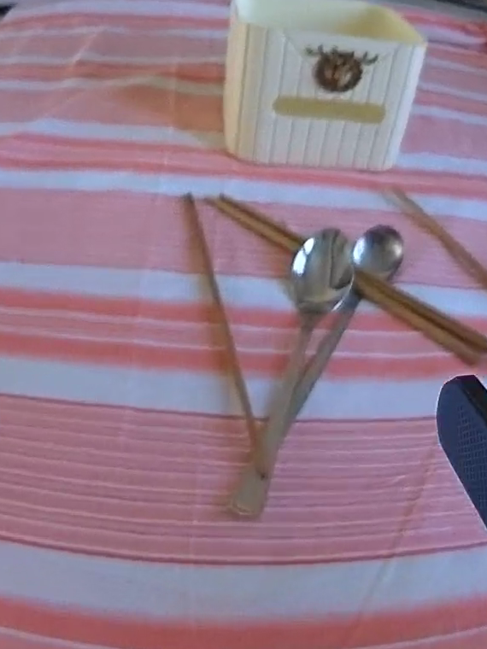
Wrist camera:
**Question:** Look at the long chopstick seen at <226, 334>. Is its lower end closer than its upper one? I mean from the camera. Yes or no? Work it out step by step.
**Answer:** Ends: lower <265, 475>; upper <188, 193>
Axis, upper to lower (right, down, forward): x=0.23, y=0.75, z=-0.62
Result: Yes.

